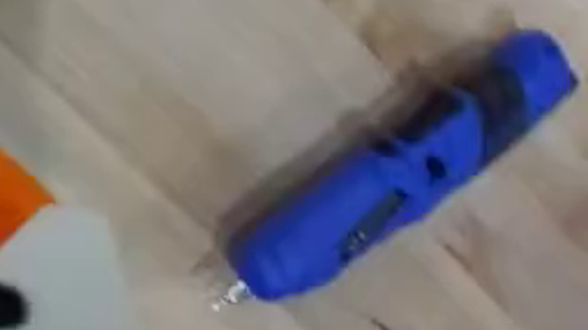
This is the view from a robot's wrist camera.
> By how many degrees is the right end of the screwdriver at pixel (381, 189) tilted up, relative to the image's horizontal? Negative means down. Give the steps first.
Ends: right (570, 52); left (219, 307)
Result: 36
